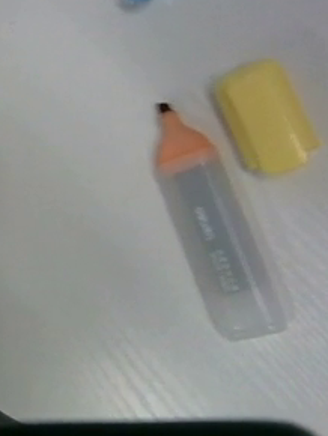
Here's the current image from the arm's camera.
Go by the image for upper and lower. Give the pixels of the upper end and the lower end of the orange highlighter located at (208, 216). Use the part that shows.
(164, 102) and (253, 337)
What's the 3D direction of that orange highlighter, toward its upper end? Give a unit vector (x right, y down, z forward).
(-0.32, -0.95, 0.02)
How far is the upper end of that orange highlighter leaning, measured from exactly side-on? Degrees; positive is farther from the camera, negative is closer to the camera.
0
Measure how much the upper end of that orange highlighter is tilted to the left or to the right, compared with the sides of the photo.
to the left by 21°
